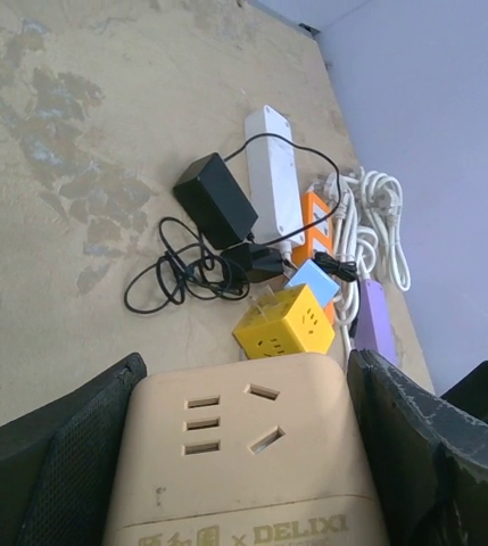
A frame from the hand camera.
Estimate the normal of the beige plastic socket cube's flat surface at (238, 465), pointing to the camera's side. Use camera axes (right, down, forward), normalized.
(-0.12, -0.80, -0.58)
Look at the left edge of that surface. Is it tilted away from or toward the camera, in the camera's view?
Away from the camera
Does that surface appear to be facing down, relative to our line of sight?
No
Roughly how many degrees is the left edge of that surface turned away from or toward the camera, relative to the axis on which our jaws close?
5 degrees away from the camera
